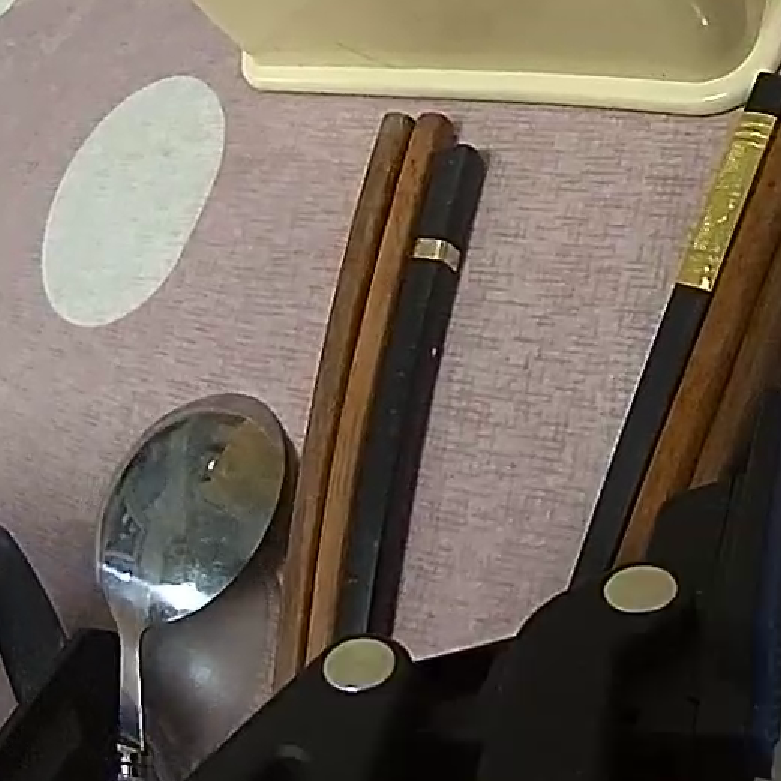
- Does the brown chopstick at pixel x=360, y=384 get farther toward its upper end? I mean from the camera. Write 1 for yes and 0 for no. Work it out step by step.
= Ends: upper x=433, y=112; lower x=316, y=661
Axis, lower to upper (right, down, forward): (0.23, -0.96, 0.19)
Result: 1
